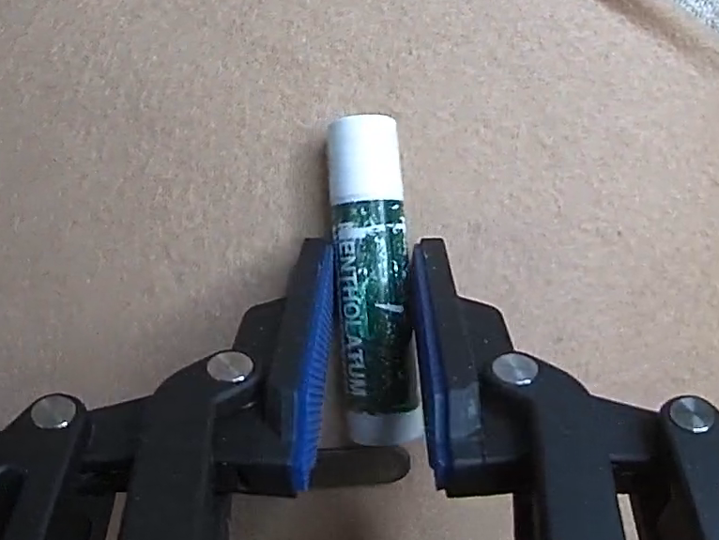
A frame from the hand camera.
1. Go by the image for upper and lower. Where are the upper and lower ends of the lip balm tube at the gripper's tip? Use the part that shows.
(359, 114) and (382, 446)
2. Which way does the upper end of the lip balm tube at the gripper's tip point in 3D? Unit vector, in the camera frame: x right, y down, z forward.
(-0.07, -1.00, 0.02)
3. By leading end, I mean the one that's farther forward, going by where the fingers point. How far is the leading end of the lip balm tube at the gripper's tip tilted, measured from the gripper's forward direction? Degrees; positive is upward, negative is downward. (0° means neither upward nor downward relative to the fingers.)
58
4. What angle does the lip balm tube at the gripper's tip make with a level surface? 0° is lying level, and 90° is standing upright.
1°
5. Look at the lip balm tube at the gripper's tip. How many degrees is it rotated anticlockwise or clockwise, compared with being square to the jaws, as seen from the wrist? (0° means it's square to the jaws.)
5° anticlockwise
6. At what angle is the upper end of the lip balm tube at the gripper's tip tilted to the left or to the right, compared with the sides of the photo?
4° to the left
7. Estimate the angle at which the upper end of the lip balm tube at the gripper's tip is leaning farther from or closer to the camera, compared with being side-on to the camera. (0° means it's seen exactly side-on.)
0°
